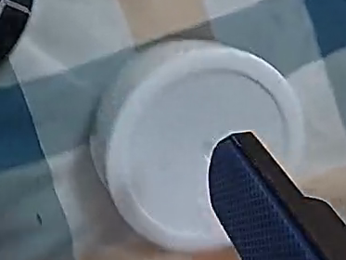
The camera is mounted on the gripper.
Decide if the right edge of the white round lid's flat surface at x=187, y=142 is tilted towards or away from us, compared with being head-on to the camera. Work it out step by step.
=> Normal (right, down, forward): [0.28, 0.24, -0.93]
Result: Away from us
